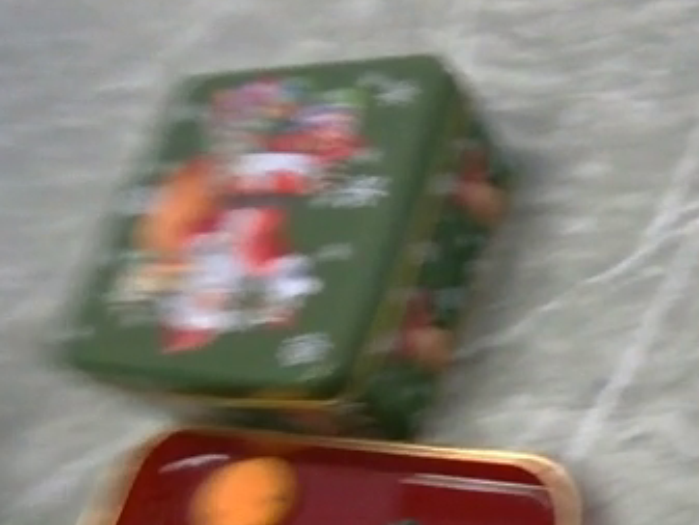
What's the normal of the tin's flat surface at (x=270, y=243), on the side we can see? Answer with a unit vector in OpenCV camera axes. [-0.57, -0.52, -0.64]
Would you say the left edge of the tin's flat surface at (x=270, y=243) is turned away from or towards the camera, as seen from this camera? Away.
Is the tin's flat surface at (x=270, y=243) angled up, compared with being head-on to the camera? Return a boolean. True
